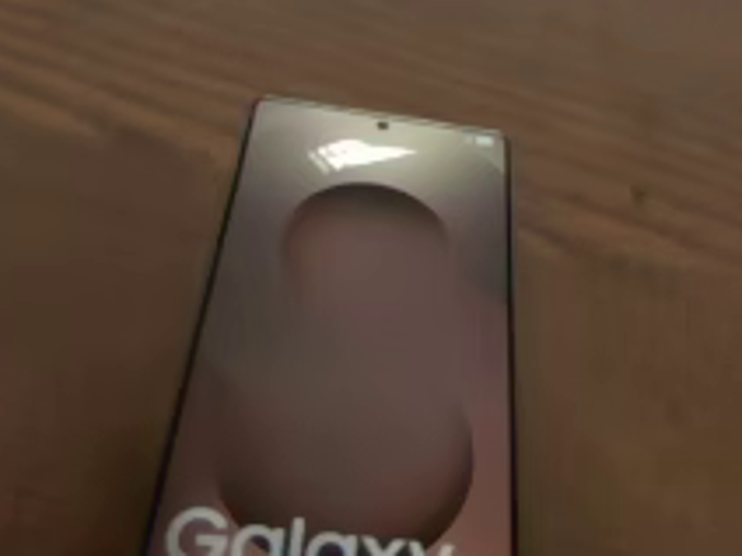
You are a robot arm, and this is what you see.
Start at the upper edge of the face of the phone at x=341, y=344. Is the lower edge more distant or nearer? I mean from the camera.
Nearer
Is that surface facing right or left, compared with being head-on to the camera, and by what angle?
9 degrees right
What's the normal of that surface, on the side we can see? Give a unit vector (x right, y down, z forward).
x=0.15, y=-0.61, z=-0.78
